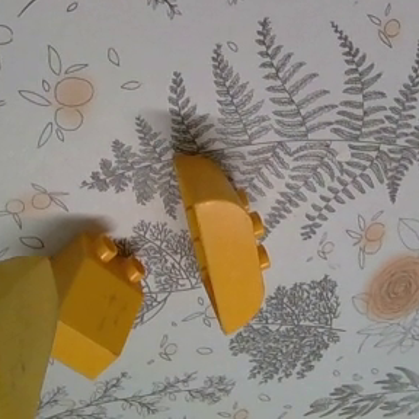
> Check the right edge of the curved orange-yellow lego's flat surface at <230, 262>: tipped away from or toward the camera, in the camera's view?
Away.
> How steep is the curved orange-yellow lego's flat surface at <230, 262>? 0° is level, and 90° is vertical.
1°.
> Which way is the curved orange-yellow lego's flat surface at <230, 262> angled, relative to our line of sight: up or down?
Down.
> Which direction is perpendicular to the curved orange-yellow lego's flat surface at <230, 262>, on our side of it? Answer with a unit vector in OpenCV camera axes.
x=0.27, y=0.54, z=-0.79
